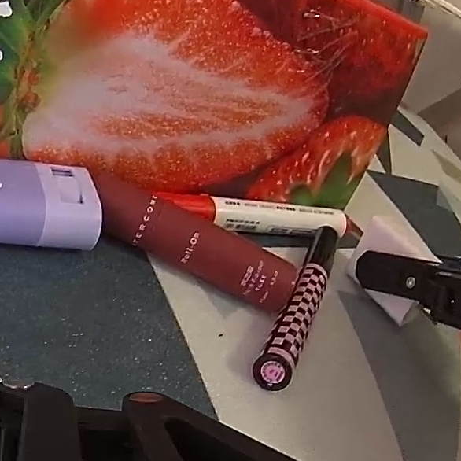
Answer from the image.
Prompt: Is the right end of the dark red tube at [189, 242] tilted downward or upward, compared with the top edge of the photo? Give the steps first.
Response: Ends: right [289, 296]; left [87, 189]
Result: downward

